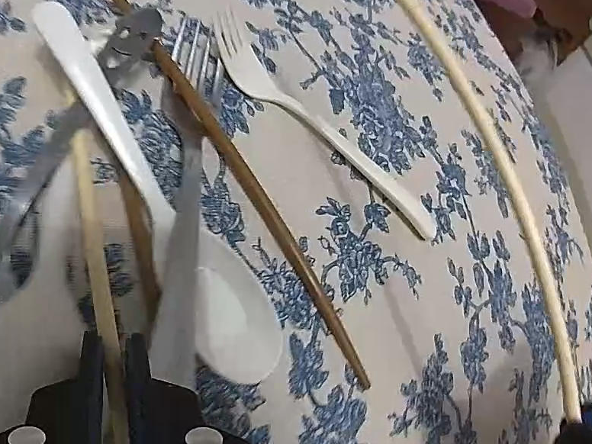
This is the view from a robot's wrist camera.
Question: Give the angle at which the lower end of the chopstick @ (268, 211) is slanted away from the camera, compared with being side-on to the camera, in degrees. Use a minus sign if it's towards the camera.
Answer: -4

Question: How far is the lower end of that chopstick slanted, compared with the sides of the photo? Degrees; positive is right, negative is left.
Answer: 32

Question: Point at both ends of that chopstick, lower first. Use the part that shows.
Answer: (368, 388) and (151, 44)

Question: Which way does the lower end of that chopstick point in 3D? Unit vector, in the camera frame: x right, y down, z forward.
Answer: [0.54, 0.84, -0.01]

